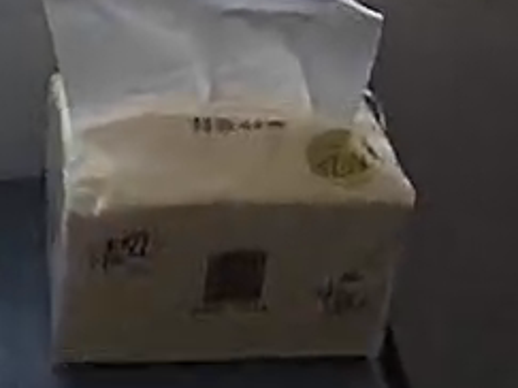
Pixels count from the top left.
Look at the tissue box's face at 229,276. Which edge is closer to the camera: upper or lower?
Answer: the upper edge
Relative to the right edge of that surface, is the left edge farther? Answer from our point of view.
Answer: no
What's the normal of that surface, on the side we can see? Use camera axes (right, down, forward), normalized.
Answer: x=0.19, y=0.56, z=-0.81
